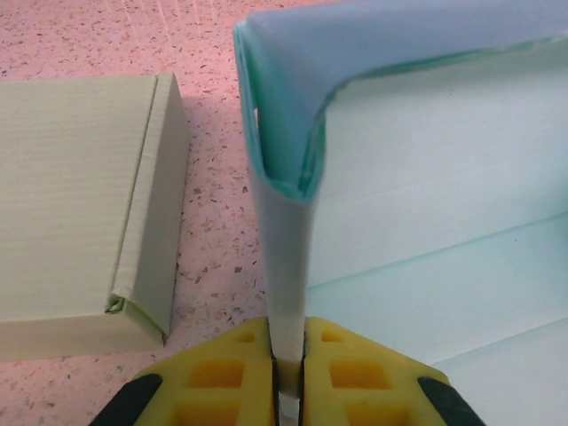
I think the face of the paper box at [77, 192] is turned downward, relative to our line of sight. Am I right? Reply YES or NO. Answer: NO
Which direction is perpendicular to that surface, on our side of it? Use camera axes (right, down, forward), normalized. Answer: [0.00, -0.54, -0.84]
